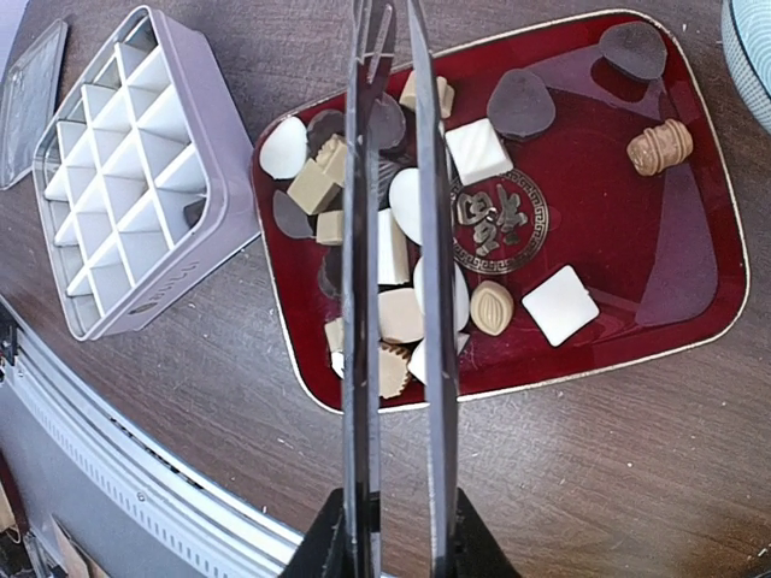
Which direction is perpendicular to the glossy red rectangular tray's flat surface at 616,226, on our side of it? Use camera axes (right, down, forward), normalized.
x=-0.32, y=0.09, z=-0.94
